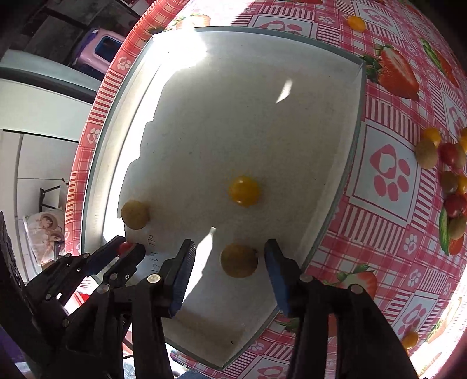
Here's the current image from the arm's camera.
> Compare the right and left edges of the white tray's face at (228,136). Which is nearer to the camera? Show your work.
Normal (right, down, forward): x=-0.27, y=-0.02, z=-0.96
Result: Right.
